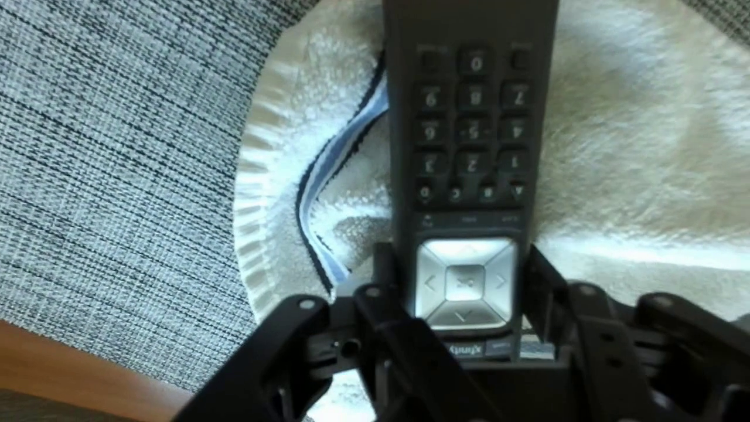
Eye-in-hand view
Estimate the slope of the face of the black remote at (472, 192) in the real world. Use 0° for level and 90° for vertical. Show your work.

Normal (right, down, forward): x=0.03, y=0.32, z=-0.95
Up: x=0.06, y=0.38, z=-0.92
Result: 4°.

